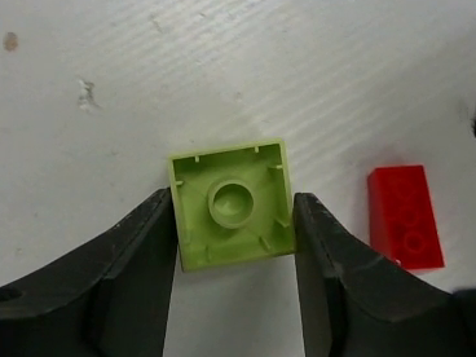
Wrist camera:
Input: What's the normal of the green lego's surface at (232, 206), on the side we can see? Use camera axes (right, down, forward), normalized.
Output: [0.08, -0.01, -1.00]
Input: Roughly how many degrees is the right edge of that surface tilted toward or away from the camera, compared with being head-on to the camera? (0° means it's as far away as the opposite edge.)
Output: away from the camera by 4°
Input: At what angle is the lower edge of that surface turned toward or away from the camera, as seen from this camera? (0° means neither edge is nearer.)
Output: away from the camera by 3°
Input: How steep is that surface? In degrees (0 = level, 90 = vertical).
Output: 4°
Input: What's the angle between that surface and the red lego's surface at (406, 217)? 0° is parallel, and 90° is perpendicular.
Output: 17°
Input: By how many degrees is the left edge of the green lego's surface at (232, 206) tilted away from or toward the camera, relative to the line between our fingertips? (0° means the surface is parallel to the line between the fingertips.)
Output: toward the camera by 8°
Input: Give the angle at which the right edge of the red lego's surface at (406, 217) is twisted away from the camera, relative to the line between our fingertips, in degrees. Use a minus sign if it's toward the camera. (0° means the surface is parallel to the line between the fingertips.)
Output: 3
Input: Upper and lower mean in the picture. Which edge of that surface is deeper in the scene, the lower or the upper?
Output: the upper edge
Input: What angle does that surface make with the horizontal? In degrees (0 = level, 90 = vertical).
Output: 21°
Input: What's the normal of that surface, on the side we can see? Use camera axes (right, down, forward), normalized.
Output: [0.00, -0.30, -0.96]
